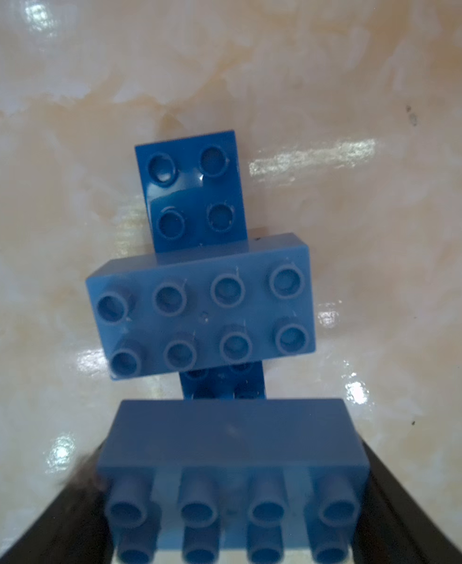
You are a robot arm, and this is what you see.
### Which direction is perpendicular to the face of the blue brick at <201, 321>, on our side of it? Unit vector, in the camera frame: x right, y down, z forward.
x=0.02, y=0.29, z=-0.96

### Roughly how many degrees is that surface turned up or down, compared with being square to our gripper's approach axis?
Up by 11°.

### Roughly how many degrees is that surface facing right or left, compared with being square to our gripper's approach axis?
Right by 1°.

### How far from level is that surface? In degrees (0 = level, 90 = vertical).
1°.

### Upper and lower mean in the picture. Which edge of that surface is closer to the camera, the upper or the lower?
The upper edge.

